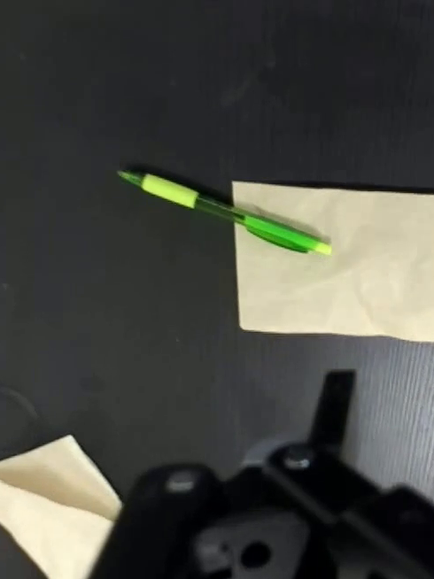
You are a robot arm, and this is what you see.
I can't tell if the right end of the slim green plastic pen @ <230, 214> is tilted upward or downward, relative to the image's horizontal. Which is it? Down.
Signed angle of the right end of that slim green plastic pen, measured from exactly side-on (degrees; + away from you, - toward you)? -6
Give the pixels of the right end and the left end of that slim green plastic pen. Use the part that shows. <330, 253> and <118, 170>
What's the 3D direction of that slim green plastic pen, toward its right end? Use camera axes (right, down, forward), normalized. [0.93, 0.35, -0.08]
